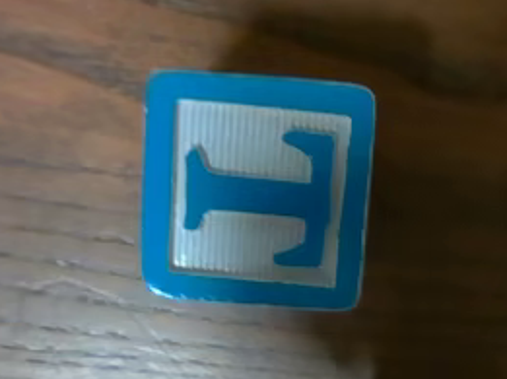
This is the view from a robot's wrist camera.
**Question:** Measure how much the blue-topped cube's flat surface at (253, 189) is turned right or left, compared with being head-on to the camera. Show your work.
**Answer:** Normal (right, down, forward): [-0.10, 0.02, -0.99]
Result: 6° left

